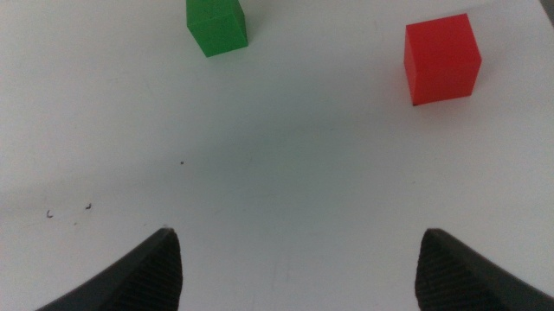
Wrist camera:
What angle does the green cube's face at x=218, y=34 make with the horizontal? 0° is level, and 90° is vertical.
86°
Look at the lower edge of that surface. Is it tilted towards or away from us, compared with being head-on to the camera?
Away
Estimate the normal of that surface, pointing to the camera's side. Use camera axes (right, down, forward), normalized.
(0.11, 0.87, -0.48)
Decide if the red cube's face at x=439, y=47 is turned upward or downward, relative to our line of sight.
Up
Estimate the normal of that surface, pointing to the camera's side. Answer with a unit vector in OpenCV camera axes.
(-0.25, -0.37, -0.89)
